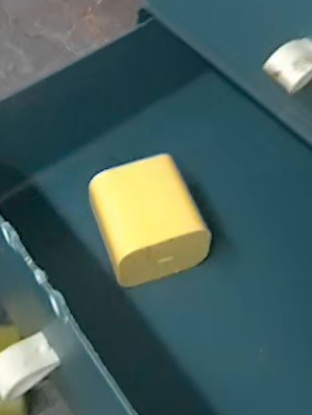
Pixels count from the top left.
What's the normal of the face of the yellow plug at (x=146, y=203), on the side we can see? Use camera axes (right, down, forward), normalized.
[0.02, -0.54, -0.84]

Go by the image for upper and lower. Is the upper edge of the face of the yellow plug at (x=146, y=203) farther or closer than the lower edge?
Farther

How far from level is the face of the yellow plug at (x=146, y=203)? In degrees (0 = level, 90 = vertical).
5 degrees

